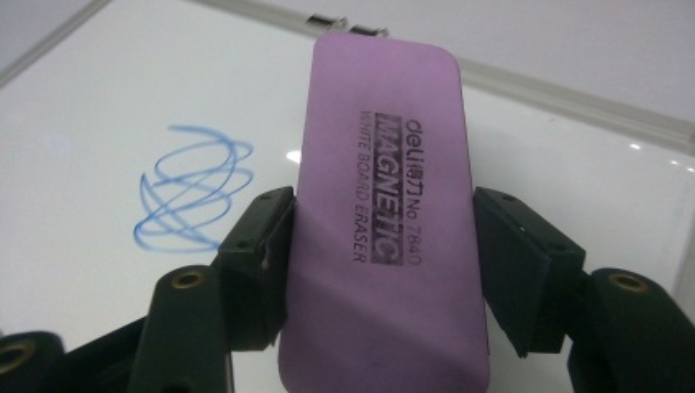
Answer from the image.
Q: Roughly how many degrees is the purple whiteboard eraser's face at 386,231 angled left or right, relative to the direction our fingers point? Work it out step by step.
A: Normal (right, down, forward): x=0.05, y=-0.36, z=-0.93
Fingers: x=-0.01, y=-0.31, z=0.95
Result: right by 3 deg
